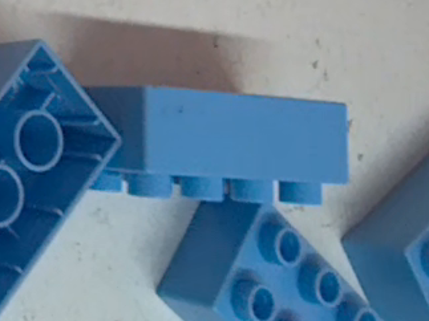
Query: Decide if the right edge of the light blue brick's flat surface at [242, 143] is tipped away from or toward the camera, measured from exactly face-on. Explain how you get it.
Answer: Normal (right, down, forward): (0.72, 0.05, -0.70)
Result: away
